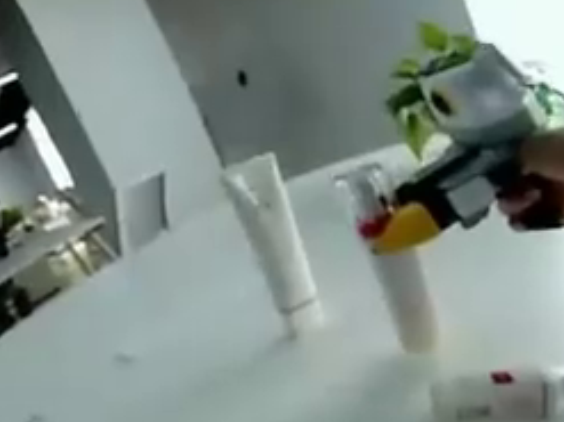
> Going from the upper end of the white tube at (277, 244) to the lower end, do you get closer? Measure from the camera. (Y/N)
N
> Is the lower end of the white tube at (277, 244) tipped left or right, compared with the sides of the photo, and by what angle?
20° right.
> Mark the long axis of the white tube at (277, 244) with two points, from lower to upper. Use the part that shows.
(306, 330) and (244, 161)
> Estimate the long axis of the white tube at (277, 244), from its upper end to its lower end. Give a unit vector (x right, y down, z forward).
(0.30, 0.94, 0.18)
